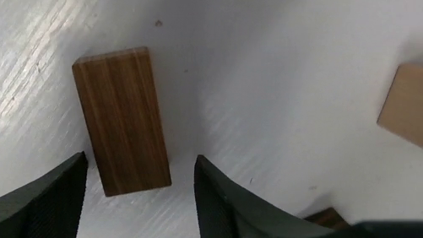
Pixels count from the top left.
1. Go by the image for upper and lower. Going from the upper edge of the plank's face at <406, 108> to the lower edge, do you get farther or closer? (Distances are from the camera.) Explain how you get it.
Normal (right, down, forward): x=-0.95, y=-0.11, z=-0.30
Result: closer
